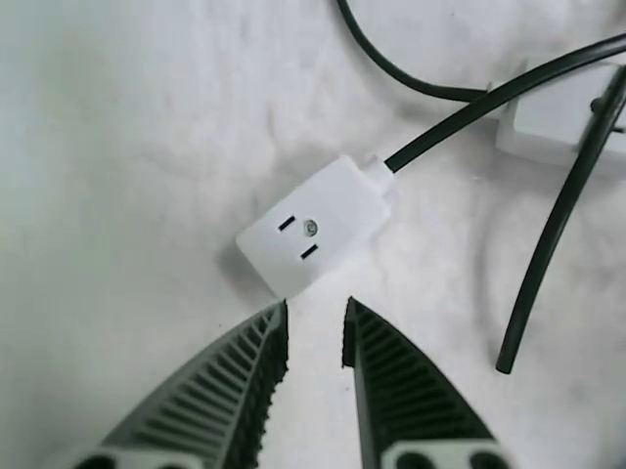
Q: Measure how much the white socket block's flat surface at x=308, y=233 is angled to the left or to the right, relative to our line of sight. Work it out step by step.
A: Normal (right, down, forward): [-0.12, 0.07, -0.99]
Result: left by 7°
